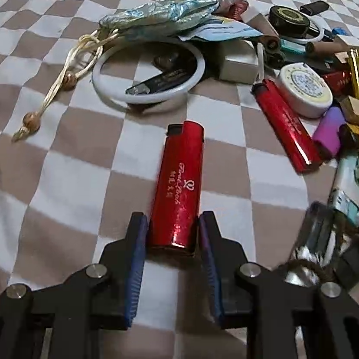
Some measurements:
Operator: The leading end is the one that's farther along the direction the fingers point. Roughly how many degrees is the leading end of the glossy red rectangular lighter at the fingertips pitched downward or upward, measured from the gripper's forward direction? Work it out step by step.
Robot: Ends: upper x=187, y=120; lower x=169, y=250
Axis, lower to upper (right, down, forward): (0.11, -0.82, 0.57)
Fingers: (-0.04, -0.36, 0.93)
Result: Up by 34°.
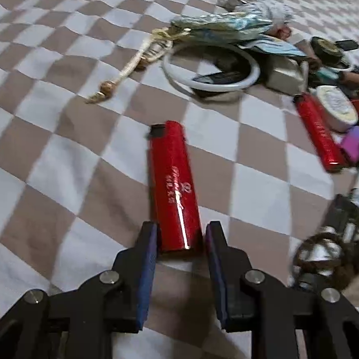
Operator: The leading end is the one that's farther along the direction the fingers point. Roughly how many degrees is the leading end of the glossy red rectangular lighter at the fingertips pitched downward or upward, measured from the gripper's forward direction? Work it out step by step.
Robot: Ends: upper x=164, y=121; lower x=182, y=251
Axis, lower to upper (right, down, forward): (-0.13, -0.84, 0.53)
Fingers: (-0.01, -0.32, 0.95)
Result: Up by 39°.
